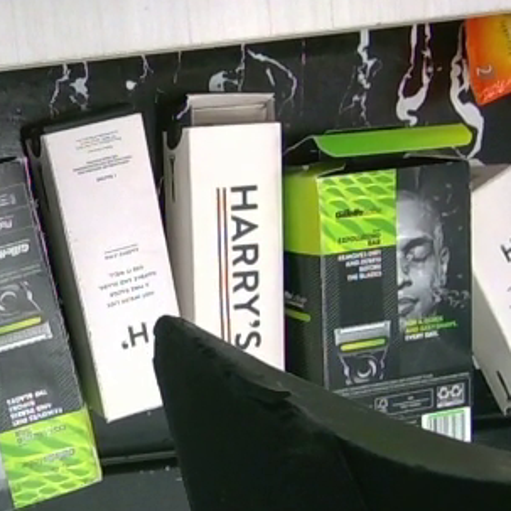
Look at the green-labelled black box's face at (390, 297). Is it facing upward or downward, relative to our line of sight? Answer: Down
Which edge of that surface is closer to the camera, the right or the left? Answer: Left
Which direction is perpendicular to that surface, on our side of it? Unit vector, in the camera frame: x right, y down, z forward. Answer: (0.53, 0.11, -0.84)
